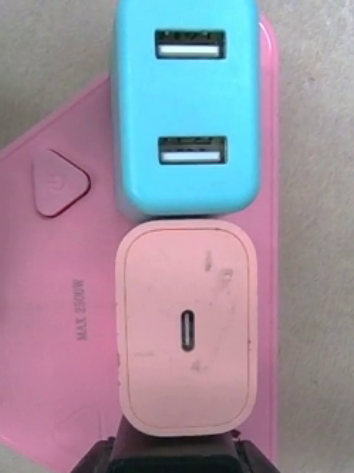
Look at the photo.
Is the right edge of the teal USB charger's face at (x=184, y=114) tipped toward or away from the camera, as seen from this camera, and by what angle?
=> away by 4°
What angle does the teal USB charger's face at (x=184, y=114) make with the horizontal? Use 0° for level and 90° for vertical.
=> 8°
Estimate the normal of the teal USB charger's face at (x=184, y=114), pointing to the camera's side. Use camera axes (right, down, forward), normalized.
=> (0.07, -0.02, -1.00)
